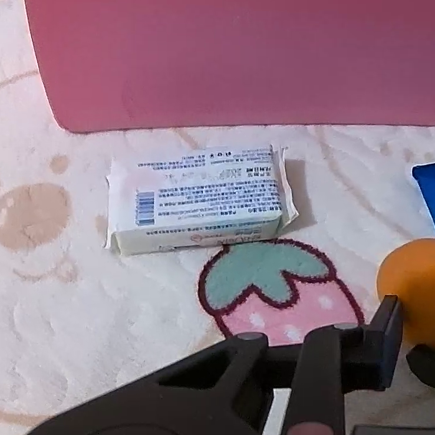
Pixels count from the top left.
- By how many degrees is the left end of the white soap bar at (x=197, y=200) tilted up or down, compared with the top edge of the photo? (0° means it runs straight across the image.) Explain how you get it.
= Ends: left (x=101, y=208); right (x=295, y=193)
Result: Down by 5°
